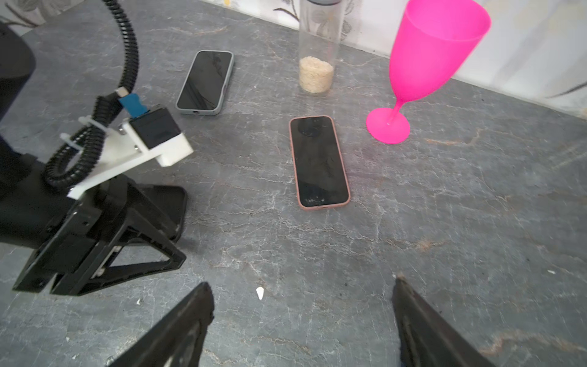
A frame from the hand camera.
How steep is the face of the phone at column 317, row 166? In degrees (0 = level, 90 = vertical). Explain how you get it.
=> Normal (right, down, forward): [-0.01, -0.43, -0.90]
Up: [0.00, -0.44, -0.90]
Result: 1°
